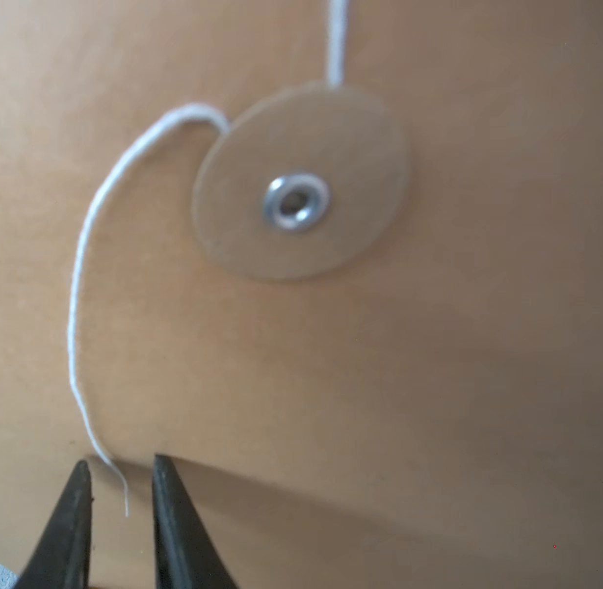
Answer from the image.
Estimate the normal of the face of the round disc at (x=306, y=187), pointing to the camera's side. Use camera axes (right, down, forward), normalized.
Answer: (0.22, 0.52, -0.82)
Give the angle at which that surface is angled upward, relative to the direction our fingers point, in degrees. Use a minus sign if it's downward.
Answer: -5
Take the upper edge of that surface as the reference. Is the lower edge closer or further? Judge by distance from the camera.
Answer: Further.
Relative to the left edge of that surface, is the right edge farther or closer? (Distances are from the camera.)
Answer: Farther.
